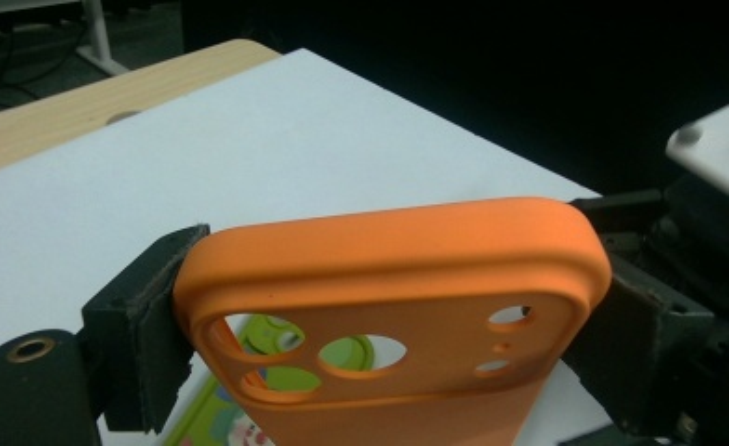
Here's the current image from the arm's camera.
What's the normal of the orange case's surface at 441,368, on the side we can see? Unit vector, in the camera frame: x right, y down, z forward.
(0.03, 0.69, -0.72)
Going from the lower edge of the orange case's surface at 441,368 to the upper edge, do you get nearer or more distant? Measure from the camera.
nearer
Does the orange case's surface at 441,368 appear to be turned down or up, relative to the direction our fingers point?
down
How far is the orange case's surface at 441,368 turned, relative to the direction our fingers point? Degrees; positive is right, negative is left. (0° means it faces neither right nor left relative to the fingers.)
-2
